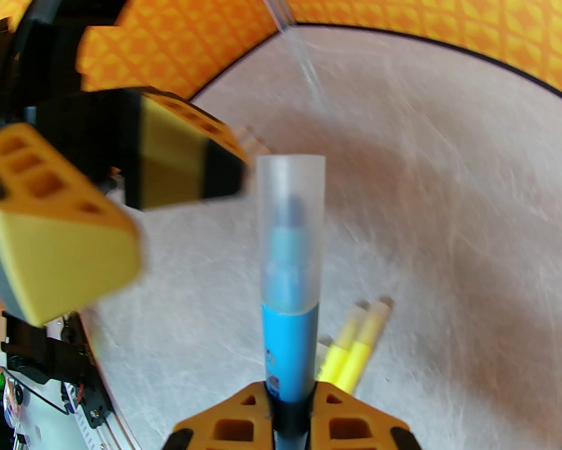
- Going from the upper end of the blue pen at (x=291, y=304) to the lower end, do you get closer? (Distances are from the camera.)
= no
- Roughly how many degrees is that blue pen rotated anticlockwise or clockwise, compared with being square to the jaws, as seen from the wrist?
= 0 degrees
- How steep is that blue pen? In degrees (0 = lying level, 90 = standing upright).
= 40 degrees
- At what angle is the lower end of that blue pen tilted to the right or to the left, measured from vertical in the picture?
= 0 degrees
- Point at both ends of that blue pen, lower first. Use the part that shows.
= (x=290, y=449) and (x=290, y=155)
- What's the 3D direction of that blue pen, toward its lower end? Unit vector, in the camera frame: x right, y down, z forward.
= [0.01, 0.98, 0.21]
